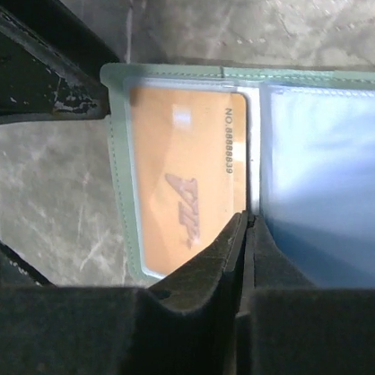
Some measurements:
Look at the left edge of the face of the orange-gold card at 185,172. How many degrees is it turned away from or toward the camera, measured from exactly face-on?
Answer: 42° away from the camera
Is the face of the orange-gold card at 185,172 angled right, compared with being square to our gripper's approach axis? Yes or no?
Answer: No
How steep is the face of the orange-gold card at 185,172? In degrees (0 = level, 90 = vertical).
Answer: 3°
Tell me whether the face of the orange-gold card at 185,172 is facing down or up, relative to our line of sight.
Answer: Down
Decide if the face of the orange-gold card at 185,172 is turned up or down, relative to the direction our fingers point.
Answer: Up
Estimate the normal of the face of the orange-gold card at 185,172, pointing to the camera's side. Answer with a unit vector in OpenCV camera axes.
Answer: [-0.64, 0.28, -0.72]
